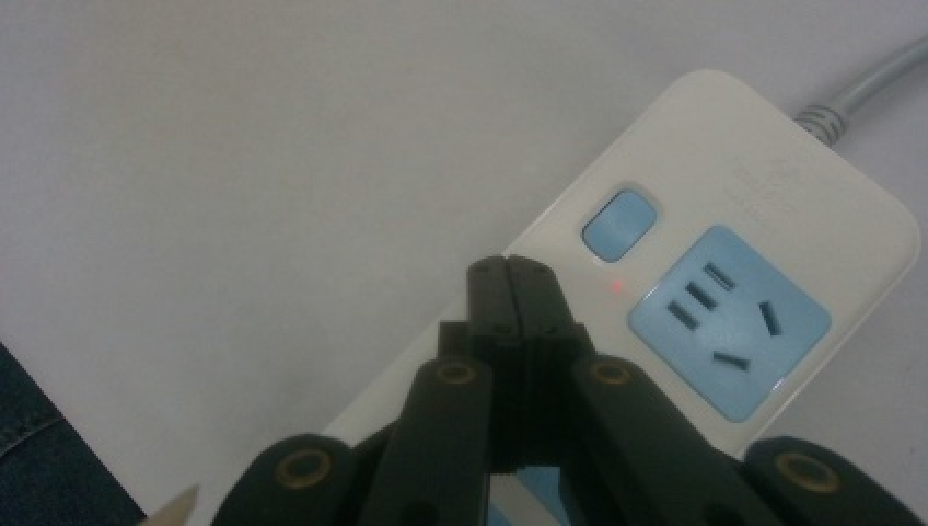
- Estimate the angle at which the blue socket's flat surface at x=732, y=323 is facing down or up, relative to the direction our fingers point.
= Up by 29°.
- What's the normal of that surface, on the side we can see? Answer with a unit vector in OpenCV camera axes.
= x=-0.08, y=-0.19, z=-0.98
